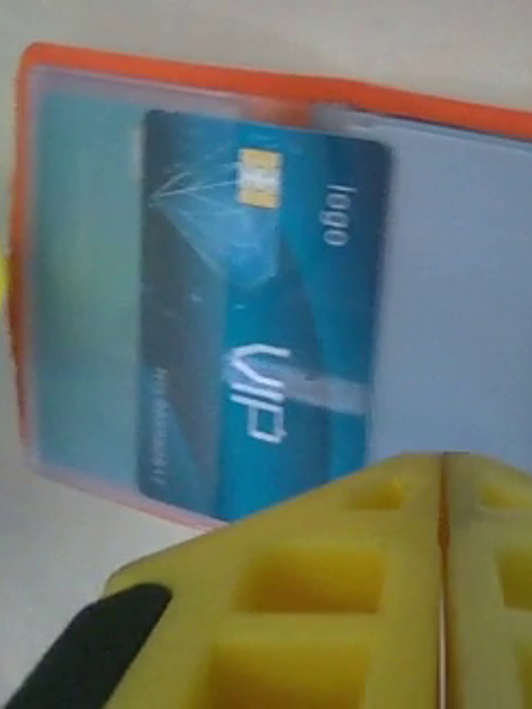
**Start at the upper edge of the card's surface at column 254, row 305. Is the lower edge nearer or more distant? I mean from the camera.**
more distant

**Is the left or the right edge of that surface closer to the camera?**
the right edge

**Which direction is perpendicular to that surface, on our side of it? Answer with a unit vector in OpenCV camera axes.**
[-0.60, 0.31, -0.73]

